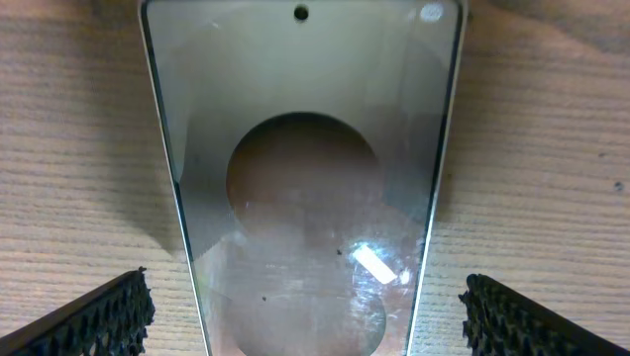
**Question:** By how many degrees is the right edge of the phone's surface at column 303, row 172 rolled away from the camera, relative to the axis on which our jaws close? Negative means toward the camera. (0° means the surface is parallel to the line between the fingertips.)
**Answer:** 1

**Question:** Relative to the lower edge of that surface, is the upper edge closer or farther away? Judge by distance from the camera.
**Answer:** Closer.

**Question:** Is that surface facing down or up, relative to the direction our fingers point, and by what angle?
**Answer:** 2 degrees up.

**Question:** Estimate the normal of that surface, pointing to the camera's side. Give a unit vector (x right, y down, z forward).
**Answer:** x=0.02, y=0.40, z=-0.92

